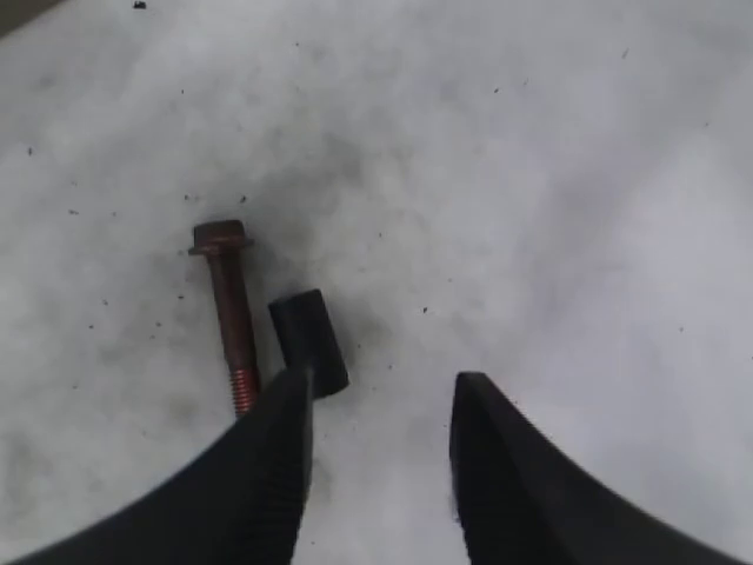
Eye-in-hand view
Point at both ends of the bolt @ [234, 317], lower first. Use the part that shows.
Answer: [250, 414] and [217, 221]
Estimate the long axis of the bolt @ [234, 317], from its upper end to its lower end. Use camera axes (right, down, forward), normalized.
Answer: (0.18, 0.98, 0.01)
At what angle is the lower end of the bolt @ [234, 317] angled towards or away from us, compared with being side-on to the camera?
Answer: 1 degree away from us.
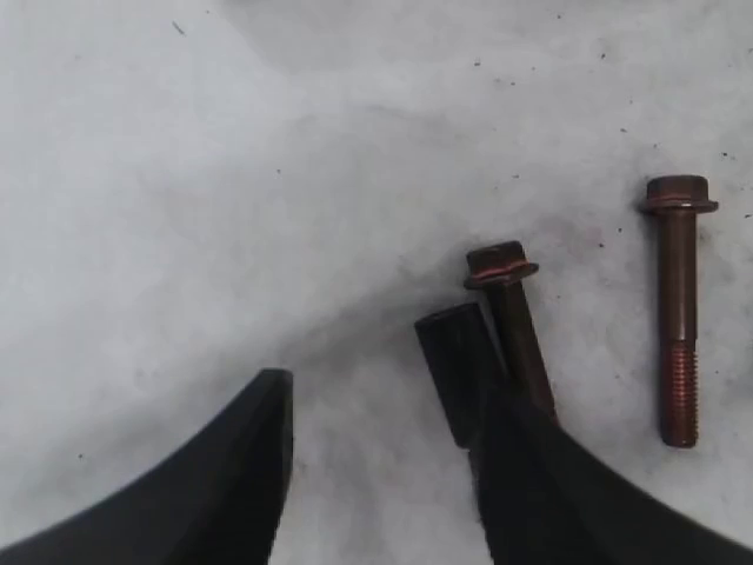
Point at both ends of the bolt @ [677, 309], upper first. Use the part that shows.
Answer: [677, 175] and [678, 447]
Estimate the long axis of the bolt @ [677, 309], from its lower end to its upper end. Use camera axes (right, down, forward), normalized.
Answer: (0.02, -1.00, 0.00)
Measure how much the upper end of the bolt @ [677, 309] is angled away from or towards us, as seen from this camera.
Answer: 2 degrees towards us.
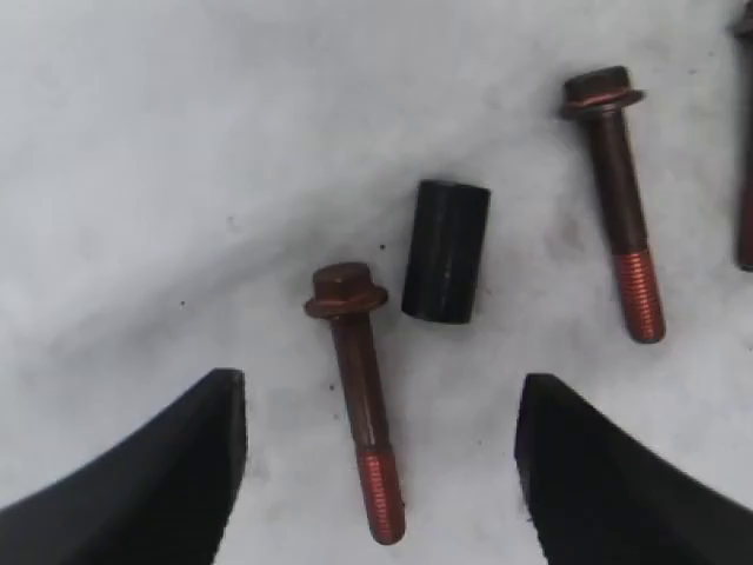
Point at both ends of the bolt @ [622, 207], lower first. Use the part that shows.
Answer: [649, 343] and [595, 71]
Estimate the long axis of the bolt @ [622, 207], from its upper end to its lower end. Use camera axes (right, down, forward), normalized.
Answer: (0.28, 0.92, 0.27)
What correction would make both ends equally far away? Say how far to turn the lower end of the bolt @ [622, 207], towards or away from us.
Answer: Turn it 15 degrees towards us.
